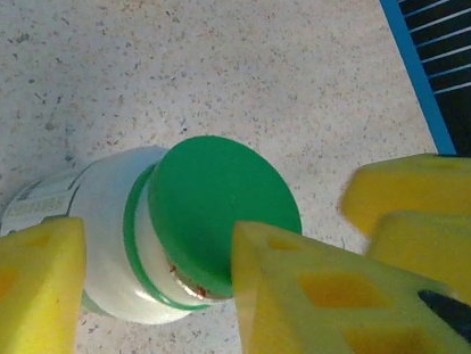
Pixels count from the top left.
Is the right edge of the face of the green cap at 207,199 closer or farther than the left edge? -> farther
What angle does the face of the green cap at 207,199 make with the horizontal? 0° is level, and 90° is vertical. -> 20°
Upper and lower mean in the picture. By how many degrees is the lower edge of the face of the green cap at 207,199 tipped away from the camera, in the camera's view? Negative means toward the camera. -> -28
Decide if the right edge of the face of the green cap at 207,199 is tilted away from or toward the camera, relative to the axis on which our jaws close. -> away
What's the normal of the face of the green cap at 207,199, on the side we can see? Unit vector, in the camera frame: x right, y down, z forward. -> [0.54, -0.45, -0.71]
